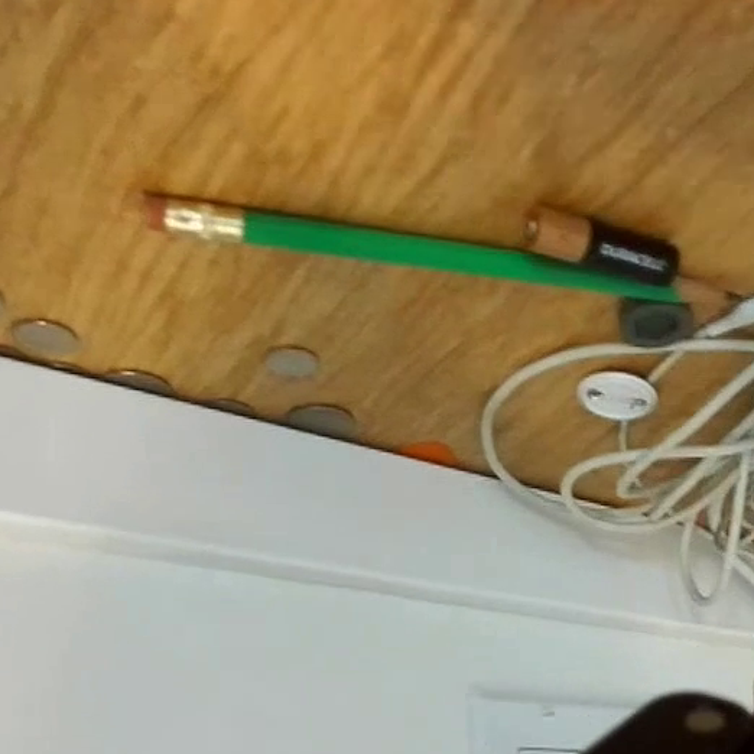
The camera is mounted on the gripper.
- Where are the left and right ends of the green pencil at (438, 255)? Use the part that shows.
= (144, 208) and (691, 296)
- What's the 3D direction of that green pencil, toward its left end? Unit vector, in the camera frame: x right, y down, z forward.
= [-0.99, -0.09, -0.10]
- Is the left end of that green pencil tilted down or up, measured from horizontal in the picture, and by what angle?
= Up by 9°.
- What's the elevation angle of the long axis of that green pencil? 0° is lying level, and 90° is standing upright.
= 1°.
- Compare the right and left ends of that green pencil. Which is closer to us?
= Left.
